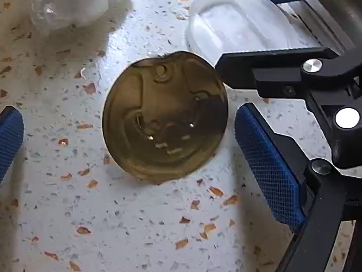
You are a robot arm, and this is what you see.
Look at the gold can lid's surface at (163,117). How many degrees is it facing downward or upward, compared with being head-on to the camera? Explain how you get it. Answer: Normal (right, down, forward): (0.42, 0.23, -0.88)
Result: Down by 11°.
